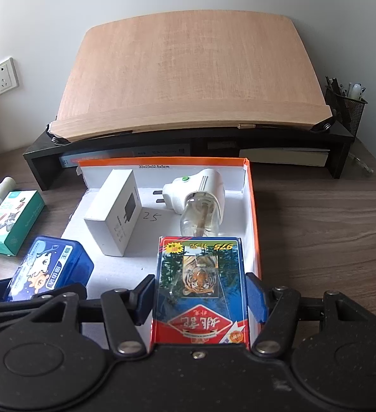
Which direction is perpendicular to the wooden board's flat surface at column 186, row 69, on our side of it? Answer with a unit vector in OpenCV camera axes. x=-0.08, y=-0.18, z=-0.98
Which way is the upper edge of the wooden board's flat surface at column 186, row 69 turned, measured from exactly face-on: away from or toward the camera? Away from the camera.
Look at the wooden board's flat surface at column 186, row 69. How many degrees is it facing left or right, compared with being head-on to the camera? Left by 6°.
